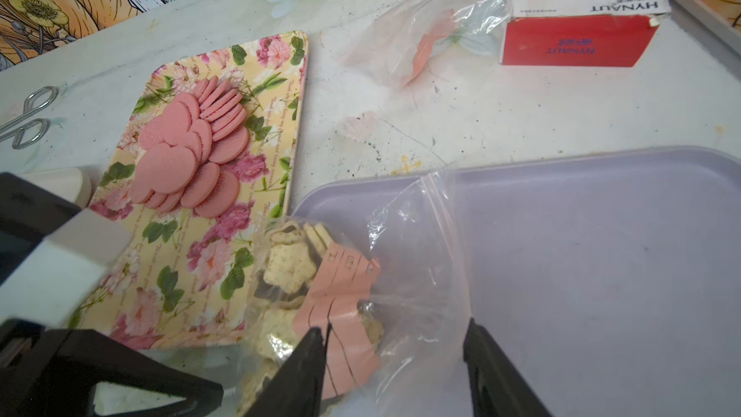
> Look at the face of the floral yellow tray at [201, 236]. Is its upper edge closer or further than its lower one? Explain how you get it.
Normal (right, down, forward): x=-0.28, y=-0.37, z=-0.89
Result: Further.
